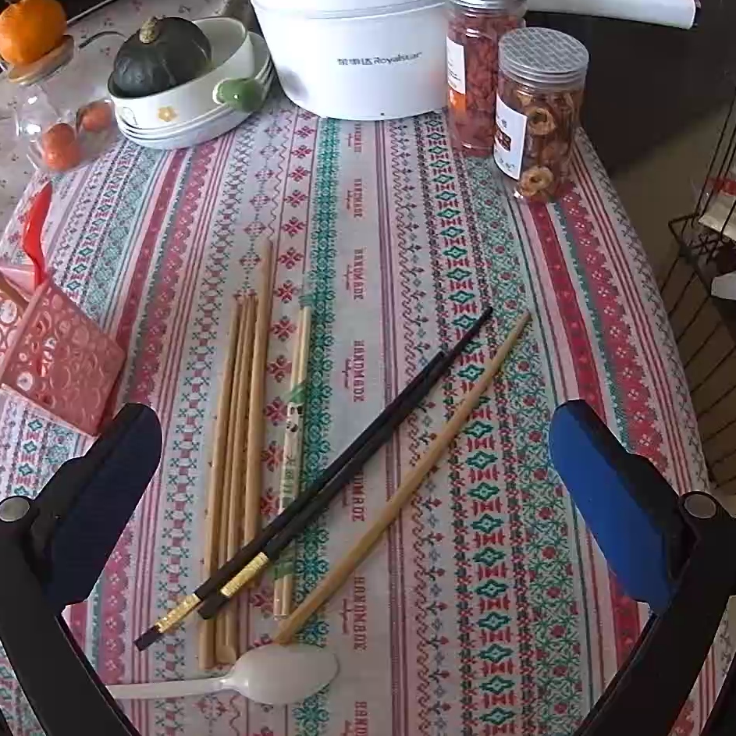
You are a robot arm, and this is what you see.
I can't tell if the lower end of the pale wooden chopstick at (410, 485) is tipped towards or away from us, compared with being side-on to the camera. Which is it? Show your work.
Ends: lower (277, 643); upper (527, 312)
Axis, upper to lower (right, down, forward): [-0.60, 0.75, -0.28]
Result: Towards us

